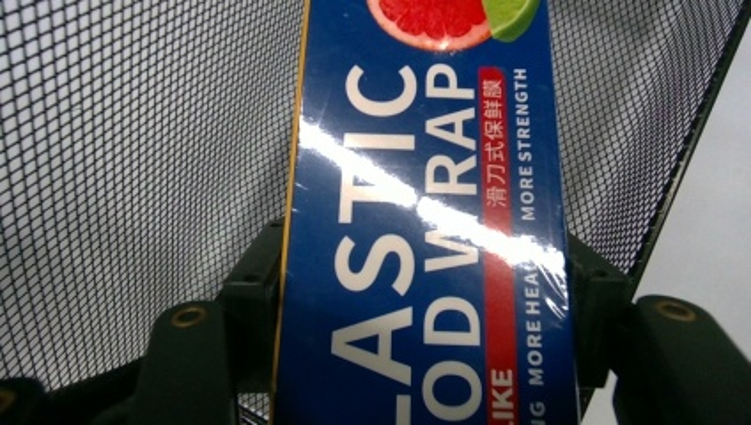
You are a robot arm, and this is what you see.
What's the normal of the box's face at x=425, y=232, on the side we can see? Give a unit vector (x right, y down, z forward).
x=-0.06, y=-0.23, z=-0.97
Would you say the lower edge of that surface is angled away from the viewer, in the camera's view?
no
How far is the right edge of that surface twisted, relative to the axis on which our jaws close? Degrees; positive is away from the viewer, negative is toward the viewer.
-4
